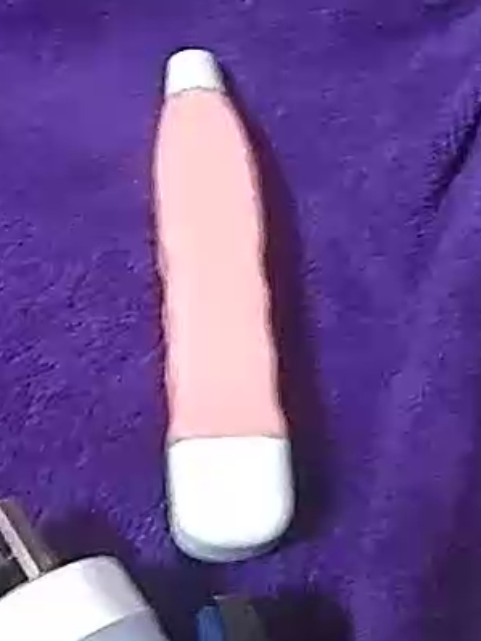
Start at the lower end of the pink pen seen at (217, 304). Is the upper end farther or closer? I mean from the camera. farther
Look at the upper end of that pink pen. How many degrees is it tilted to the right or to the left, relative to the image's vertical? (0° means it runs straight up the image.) 5° to the left
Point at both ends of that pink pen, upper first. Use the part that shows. (192, 49) and (234, 560)
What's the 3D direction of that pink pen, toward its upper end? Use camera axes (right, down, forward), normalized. x=-0.08, y=-0.85, z=0.51
